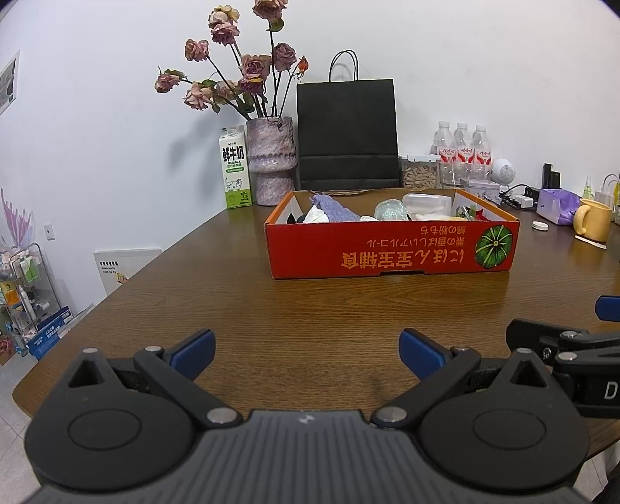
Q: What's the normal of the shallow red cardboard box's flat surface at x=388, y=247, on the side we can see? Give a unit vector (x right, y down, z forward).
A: (-0.07, 0.42, -0.90)
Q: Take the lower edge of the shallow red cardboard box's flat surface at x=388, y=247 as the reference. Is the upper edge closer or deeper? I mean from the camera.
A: Closer.
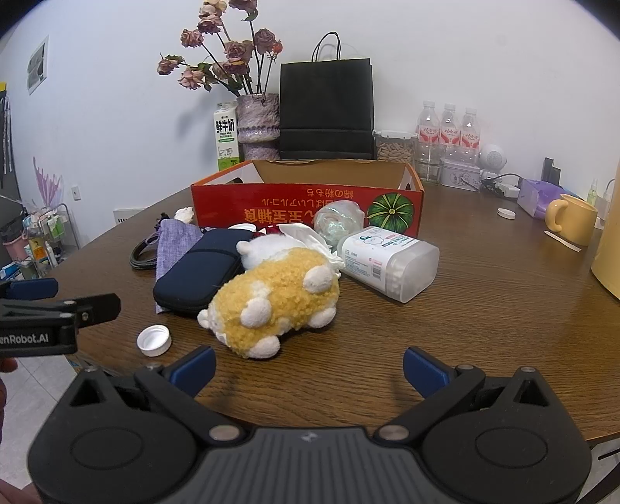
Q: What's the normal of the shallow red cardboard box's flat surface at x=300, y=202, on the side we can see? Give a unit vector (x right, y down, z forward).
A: (-0.23, 0.49, -0.84)
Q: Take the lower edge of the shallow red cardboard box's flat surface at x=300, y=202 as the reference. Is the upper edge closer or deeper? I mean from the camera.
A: Closer.
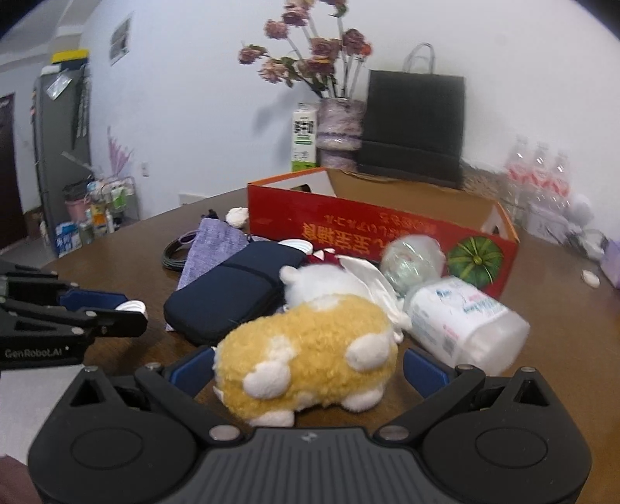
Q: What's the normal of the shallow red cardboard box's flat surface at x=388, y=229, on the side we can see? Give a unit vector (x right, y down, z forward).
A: (-0.49, 0.38, -0.78)
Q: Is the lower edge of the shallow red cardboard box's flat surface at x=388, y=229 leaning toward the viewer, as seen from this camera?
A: No.
